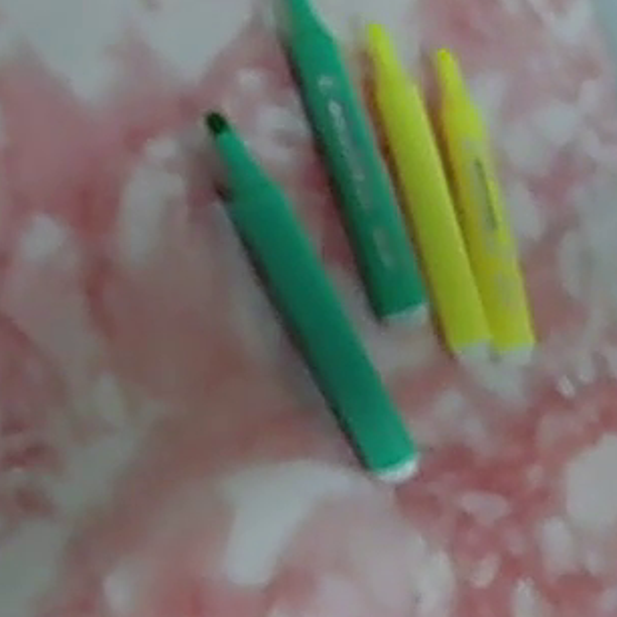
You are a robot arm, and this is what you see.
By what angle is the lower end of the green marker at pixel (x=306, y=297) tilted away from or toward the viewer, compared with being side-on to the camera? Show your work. Ends: lower (x=400, y=479); upper (x=210, y=115)
Axis, upper to lower (right, down, forward): (0.45, 0.86, 0.22)
Result: 13° away
